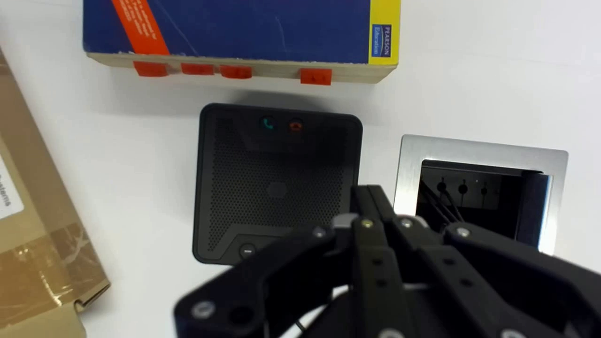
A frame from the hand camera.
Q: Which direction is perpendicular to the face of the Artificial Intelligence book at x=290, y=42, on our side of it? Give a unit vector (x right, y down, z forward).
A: x=0.03, y=0.06, z=-1.00
